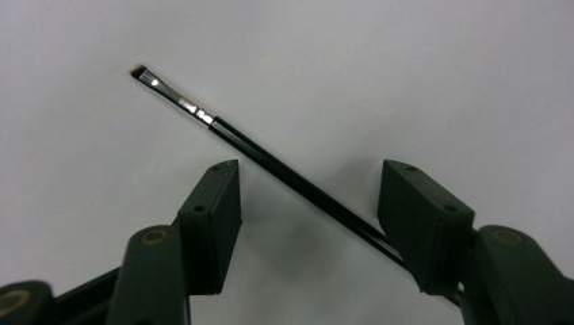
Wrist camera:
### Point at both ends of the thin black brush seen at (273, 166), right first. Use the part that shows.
(408, 261) and (133, 67)

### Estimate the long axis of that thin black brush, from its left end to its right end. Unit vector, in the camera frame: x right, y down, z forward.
(0.82, 0.58, 0.02)

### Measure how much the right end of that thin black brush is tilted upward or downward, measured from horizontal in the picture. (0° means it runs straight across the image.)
Downward by 35°

